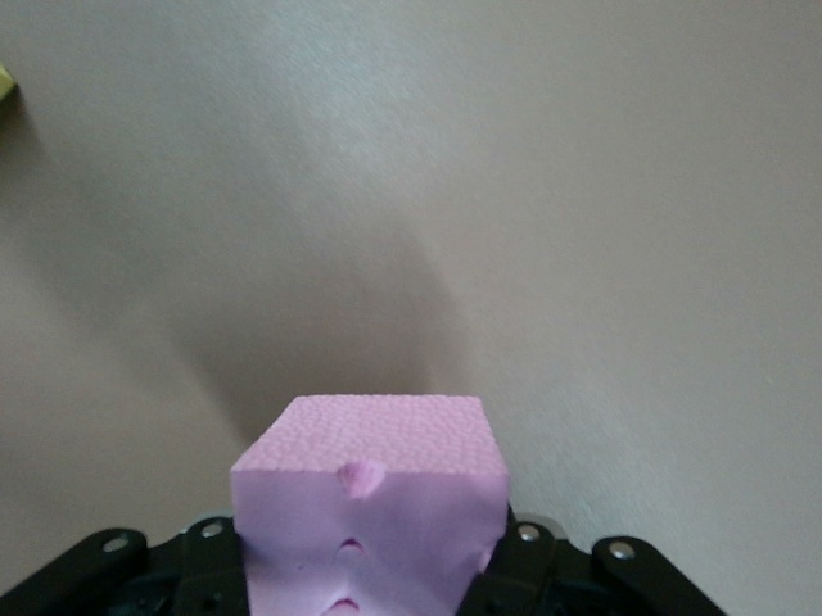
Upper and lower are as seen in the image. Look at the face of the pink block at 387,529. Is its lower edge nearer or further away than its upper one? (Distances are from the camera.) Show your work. Normal (right, down, forward): x=0.01, y=0.07, z=-1.00
Result: Further away.
